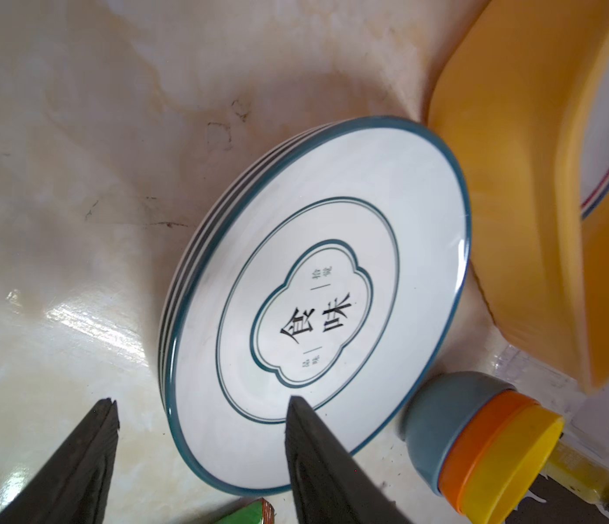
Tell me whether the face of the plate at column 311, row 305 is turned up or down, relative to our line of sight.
Down.
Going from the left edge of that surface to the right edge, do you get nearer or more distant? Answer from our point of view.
More distant.
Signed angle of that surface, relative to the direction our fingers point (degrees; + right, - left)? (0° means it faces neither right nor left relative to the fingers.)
23
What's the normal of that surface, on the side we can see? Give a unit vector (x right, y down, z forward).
x=0.66, y=0.34, z=-0.67
